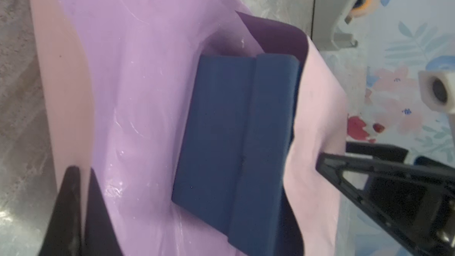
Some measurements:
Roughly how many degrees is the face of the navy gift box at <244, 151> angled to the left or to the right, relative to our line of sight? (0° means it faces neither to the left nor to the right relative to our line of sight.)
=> to the left by 16 degrees
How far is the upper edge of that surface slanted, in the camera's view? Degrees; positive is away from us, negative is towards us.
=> 2
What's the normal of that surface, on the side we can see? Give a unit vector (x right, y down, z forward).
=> (-0.31, -0.10, -0.94)
